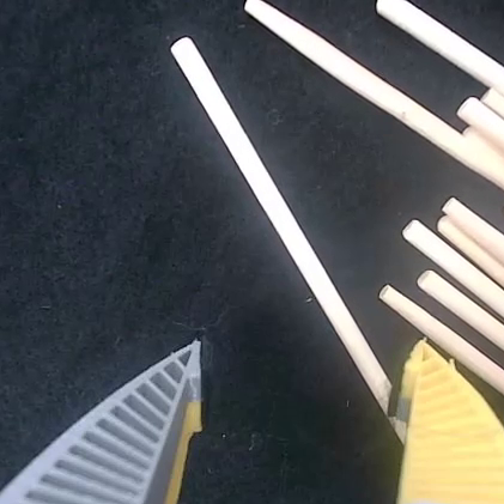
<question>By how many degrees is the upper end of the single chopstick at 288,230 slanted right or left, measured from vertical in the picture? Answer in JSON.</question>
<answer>{"direction": "left", "degrees": 30}</answer>
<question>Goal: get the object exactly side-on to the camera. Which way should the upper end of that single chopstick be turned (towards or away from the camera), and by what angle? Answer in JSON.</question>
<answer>{"turn": "away", "degrees": 1}</answer>
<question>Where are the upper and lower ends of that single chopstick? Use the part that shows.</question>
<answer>177,41 and 393,407</answer>
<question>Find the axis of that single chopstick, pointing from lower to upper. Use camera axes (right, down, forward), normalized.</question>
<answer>x=-0.51, y=-0.86, z=-0.01</answer>
